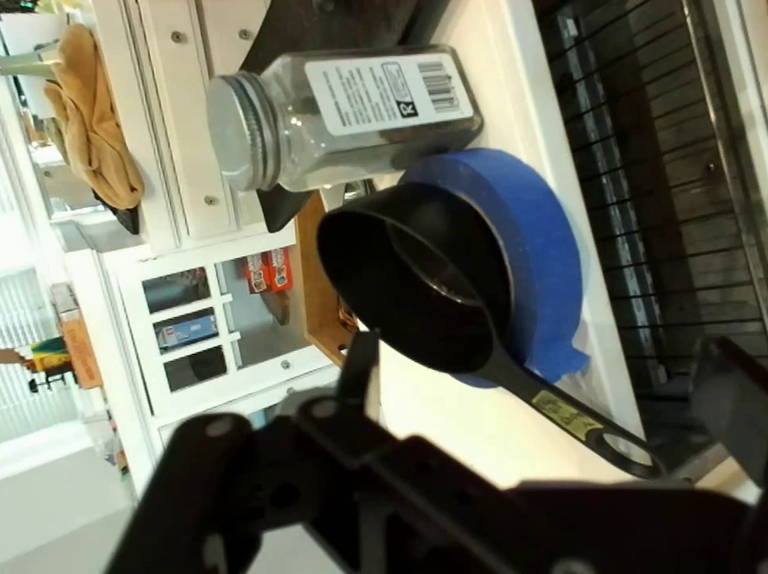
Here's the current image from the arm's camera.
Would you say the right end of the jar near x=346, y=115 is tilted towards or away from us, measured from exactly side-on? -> Away.
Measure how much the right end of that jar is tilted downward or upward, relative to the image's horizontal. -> Up by 13°.
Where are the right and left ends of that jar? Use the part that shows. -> x=475, y=84 and x=213, y=147
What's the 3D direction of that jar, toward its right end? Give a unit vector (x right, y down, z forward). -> x=0.84, y=-0.35, z=0.41
